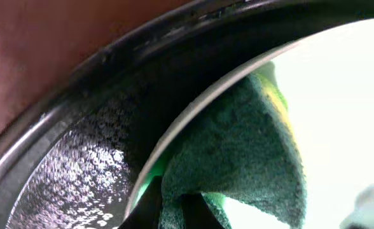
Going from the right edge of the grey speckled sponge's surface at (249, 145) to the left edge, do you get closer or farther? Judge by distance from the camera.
closer
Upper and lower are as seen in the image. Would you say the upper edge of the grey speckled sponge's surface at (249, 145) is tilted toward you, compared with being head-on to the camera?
yep
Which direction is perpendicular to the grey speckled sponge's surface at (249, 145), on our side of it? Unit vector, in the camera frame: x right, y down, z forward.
(0.22, 0.16, -0.96)
